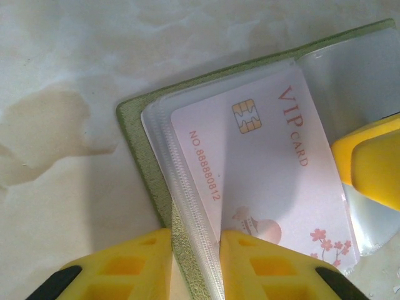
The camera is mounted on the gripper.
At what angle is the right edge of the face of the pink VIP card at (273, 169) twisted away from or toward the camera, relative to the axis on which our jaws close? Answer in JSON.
{"direction": "away", "degrees": 9}
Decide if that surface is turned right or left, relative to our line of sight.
Right.
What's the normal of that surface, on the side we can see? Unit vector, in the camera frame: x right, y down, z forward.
[0.17, 0.01, -0.98]
